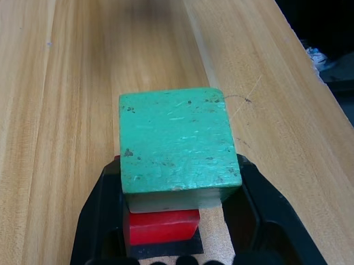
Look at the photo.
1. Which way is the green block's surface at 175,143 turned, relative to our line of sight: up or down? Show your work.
Normal (right, down, forward): (0.09, -0.45, -0.89)
Result: Up
